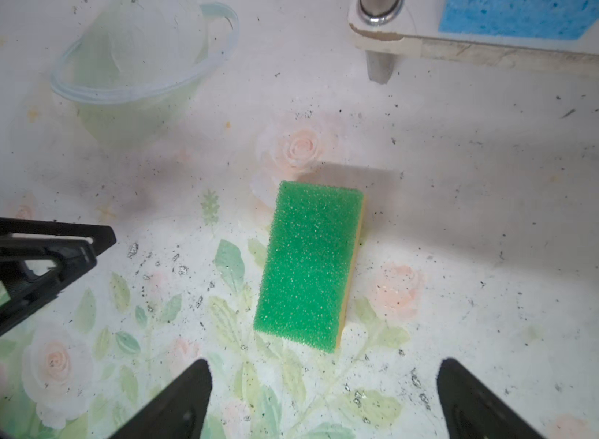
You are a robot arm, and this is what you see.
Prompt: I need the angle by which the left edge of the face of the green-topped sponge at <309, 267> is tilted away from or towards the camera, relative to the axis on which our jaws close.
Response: Away from the camera by 14 degrees.

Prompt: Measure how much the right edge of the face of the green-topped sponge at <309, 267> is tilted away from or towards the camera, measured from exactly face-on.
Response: Towards the camera by 17 degrees.

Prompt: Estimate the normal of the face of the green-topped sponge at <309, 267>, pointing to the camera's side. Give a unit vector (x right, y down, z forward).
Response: [-0.32, -0.13, -0.94]

